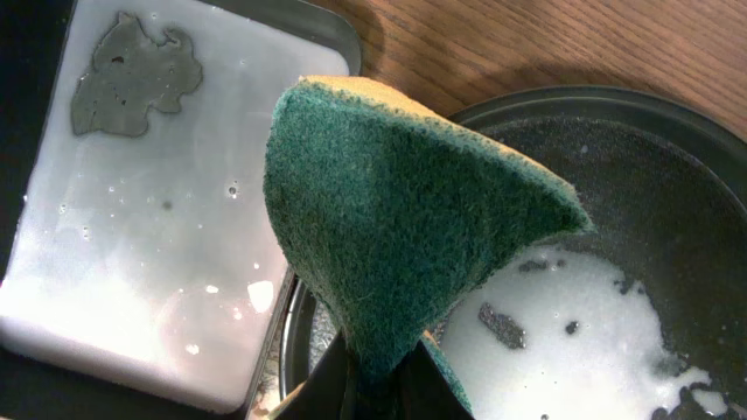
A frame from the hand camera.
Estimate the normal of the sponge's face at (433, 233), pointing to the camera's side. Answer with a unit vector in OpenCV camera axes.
[-0.03, 0.16, -0.99]

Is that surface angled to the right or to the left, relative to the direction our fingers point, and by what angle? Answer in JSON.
{"direction": "left", "degrees": 2}

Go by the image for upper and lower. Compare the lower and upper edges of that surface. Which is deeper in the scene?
Lower.

